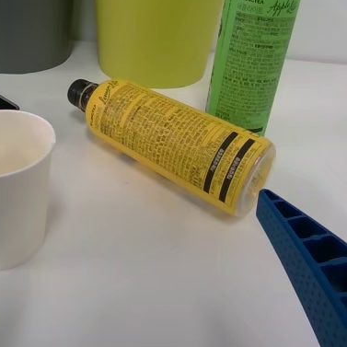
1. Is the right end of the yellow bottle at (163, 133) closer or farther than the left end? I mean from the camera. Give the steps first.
Ends: right (264, 184); left (70, 86)
Axis, left to right (right, down, forward): x=0.80, y=0.45, z=-0.41
Result: Closer
